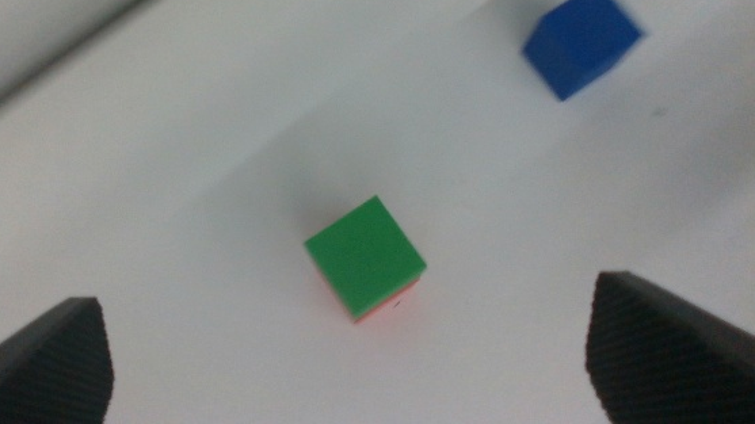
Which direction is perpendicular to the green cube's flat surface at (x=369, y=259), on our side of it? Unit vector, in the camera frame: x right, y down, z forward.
(-0.01, -0.13, -0.99)
